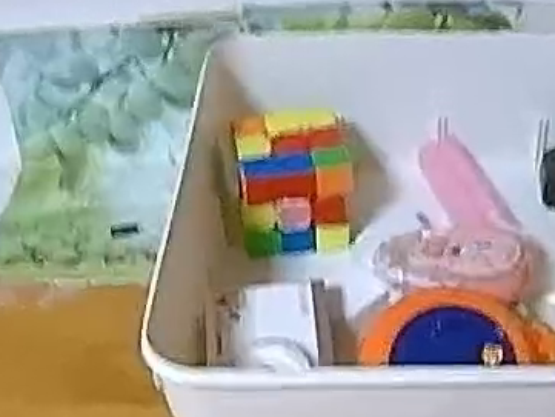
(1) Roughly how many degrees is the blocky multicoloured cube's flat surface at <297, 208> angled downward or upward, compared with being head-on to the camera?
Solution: Downward by 37°
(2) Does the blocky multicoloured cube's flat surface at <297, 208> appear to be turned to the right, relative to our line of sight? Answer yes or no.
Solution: Yes
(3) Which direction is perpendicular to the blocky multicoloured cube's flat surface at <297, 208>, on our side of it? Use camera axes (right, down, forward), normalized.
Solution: x=0.12, y=0.60, z=-0.79
